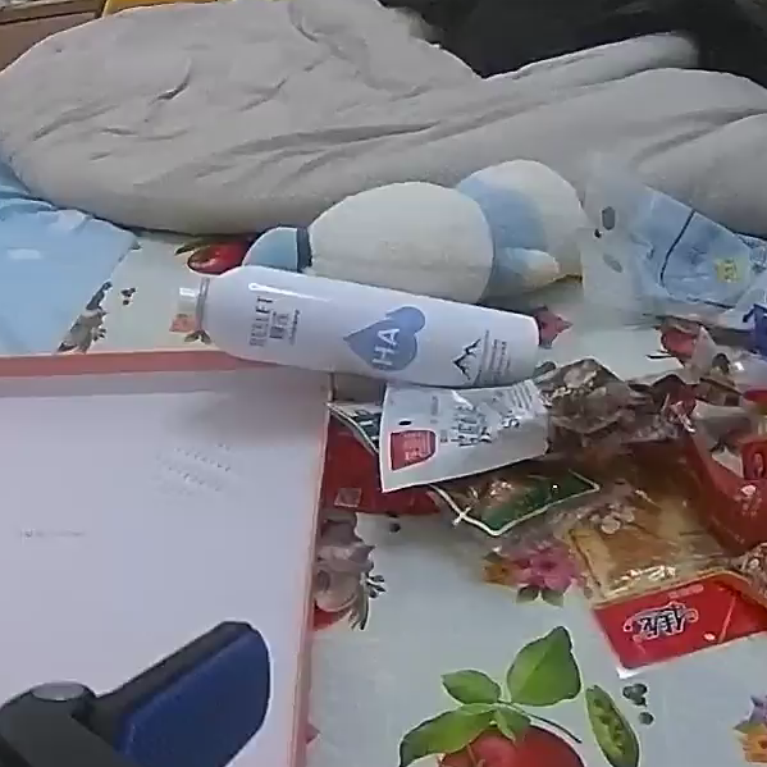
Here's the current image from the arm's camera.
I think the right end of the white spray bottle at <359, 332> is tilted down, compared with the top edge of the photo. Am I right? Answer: yes
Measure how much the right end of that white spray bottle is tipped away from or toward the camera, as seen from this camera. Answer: away by 4 degrees
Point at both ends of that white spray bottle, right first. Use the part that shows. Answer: <540, 359> and <179, 306>
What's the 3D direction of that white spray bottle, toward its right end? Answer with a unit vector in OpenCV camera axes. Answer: (0.98, 0.14, 0.11)
